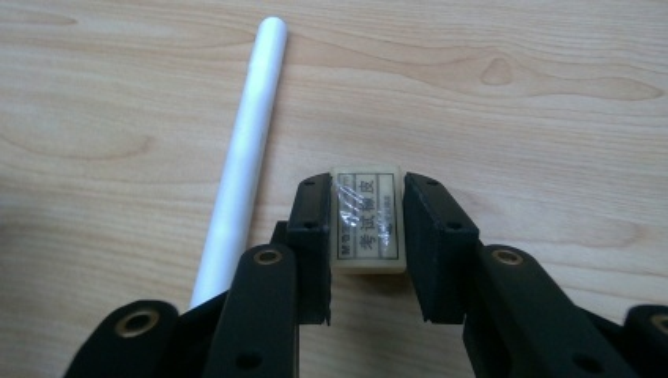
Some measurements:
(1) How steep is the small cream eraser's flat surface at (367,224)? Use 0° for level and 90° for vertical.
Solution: 4°.
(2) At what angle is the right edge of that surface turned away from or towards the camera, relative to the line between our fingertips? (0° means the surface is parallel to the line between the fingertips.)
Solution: Towards by 2°.
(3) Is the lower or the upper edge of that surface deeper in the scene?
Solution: Upper.
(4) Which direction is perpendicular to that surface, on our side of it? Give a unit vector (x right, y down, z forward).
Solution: x=-0.03, y=-0.35, z=-0.93
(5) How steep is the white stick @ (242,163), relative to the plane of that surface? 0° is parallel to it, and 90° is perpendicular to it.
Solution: 3°.
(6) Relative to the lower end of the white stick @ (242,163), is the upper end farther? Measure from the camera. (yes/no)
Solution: Yes.
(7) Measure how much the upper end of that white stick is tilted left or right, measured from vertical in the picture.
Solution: Right by 13°.
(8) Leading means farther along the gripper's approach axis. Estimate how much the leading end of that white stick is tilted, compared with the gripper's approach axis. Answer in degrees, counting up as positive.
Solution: 48
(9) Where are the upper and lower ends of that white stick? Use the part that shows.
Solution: (275,17) and (210,308)
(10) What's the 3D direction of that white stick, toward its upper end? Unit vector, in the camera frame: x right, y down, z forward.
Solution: x=0.09, y=-0.91, z=0.40
